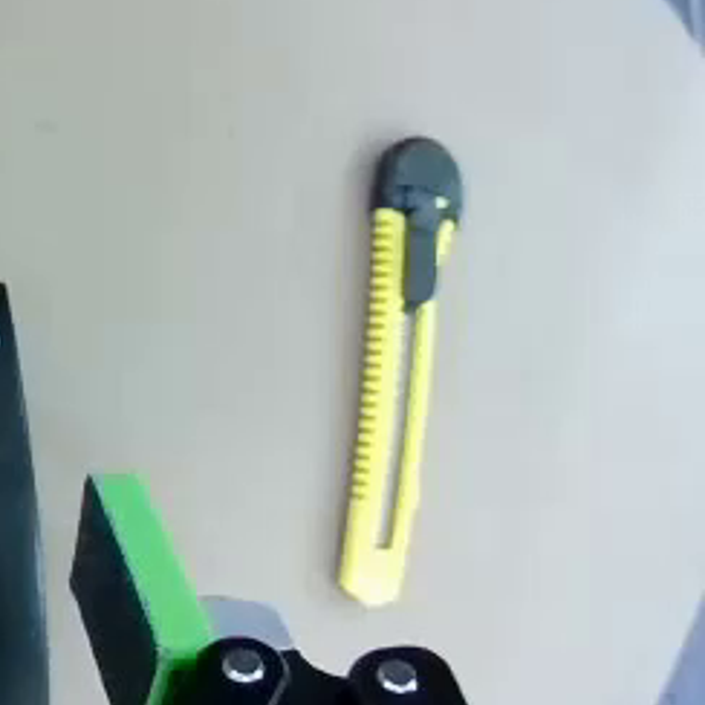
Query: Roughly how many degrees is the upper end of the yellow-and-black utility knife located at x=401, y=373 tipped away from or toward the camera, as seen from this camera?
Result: 1 degree away.
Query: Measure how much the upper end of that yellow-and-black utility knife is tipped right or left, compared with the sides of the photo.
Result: 6 degrees right.
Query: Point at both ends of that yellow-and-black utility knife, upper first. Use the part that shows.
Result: x=414, y=139 and x=367, y=605
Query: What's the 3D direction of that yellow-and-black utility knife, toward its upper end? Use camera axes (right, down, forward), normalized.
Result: x=0.09, y=-1.00, z=0.03
